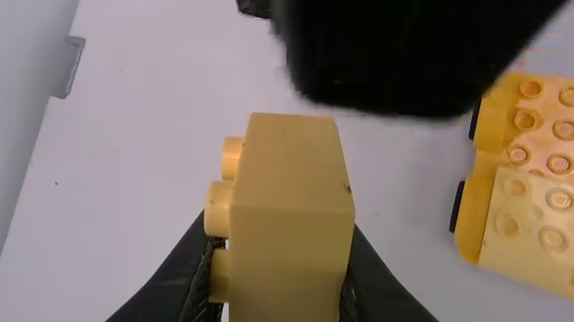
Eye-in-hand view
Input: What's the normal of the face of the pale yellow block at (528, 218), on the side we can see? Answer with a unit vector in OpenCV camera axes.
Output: [-0.43, -0.03, -0.90]
